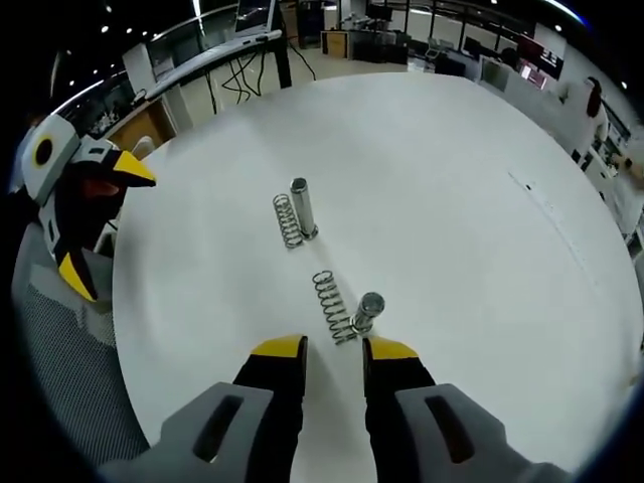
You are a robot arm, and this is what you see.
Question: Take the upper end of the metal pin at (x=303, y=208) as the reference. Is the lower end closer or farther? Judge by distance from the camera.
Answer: Farther.

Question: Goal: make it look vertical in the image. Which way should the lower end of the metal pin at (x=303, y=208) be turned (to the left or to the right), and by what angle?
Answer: Turn it 13° left.

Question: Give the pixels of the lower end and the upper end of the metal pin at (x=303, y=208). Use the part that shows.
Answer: (x=310, y=239) and (x=296, y=178)

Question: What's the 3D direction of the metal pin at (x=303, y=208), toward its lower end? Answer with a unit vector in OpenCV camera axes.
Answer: x=0.08, y=0.51, z=0.86

